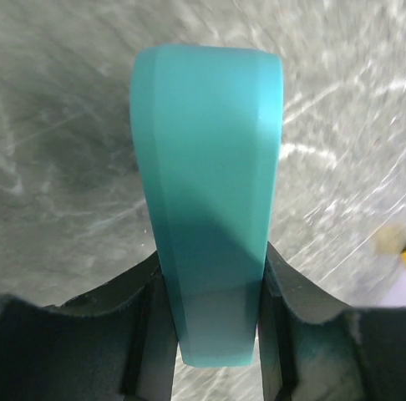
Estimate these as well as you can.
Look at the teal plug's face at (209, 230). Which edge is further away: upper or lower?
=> the lower edge
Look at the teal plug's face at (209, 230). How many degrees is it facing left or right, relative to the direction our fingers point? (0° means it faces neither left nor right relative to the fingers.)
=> right by 4 degrees
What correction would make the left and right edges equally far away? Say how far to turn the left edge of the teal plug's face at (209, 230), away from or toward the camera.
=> 0 degrees
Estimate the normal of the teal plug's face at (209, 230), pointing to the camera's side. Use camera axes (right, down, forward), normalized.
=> [-0.02, 0.64, -0.77]
